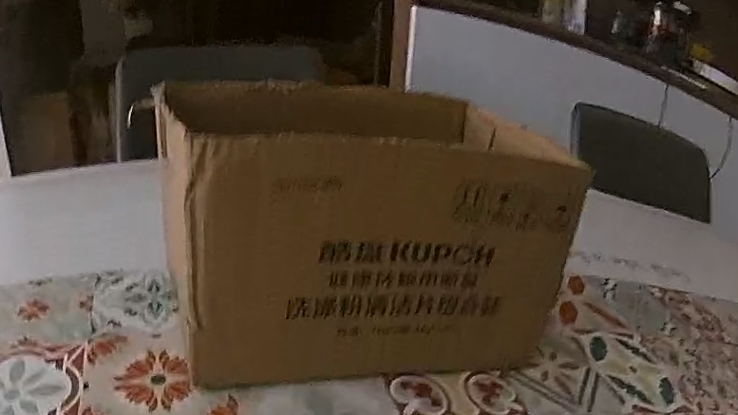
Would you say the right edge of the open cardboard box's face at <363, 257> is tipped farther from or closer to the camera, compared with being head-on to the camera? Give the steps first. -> Normal (right, down, forward): (0.35, 0.40, -0.85)
Result: farther from the camera
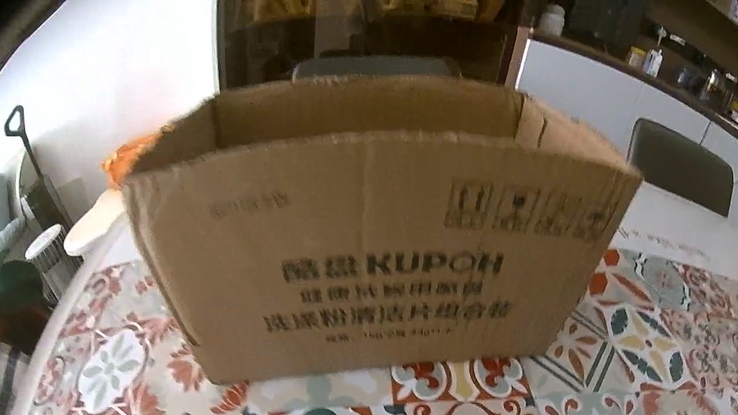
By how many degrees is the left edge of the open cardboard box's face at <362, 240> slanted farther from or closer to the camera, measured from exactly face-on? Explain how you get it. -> Normal (right, down, forward): (0.06, 0.50, -0.86)
Result: closer to the camera by 4 deg
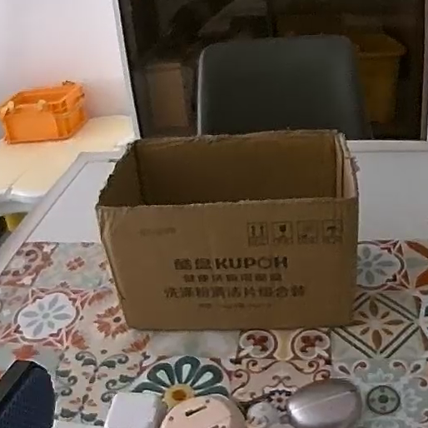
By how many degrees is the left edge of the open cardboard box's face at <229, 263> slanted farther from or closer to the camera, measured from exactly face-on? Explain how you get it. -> Normal (right, down, forward): (-0.12, 0.54, -0.83)
Result: farther from the camera by 7 deg
